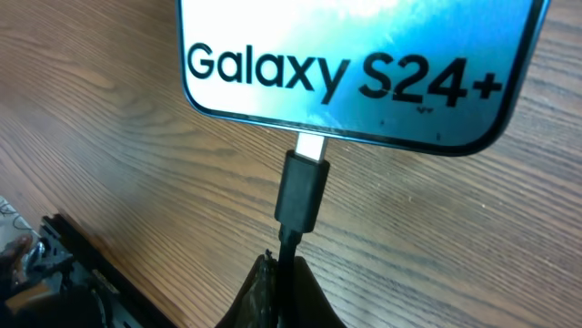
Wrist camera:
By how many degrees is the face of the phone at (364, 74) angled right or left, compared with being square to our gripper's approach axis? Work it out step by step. Normal (right, down, forward): x=-0.34, y=0.31, z=-0.89
Fingers: x=0.00, y=-0.42, z=0.91
Result: 20 degrees left
